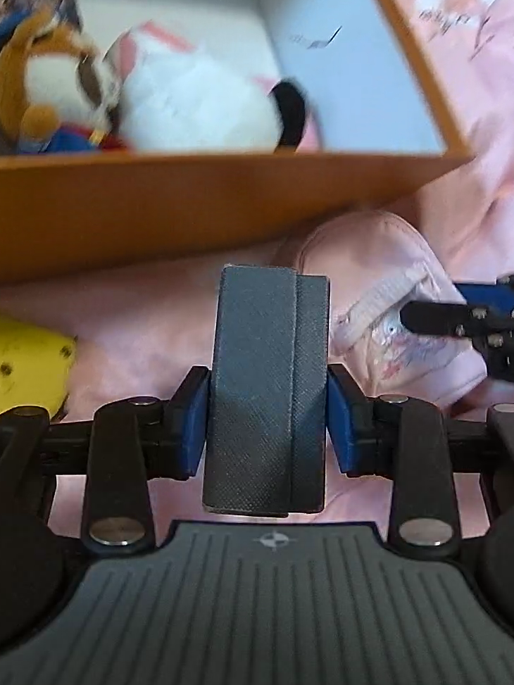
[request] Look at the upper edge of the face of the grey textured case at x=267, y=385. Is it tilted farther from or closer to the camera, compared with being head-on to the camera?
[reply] Farther from the camera.
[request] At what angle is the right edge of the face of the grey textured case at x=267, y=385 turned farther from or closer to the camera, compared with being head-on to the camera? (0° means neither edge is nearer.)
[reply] Farther from the camera by 3°.
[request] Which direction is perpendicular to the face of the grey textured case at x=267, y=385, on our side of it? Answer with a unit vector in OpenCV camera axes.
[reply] (0.04, -0.28, -0.96)
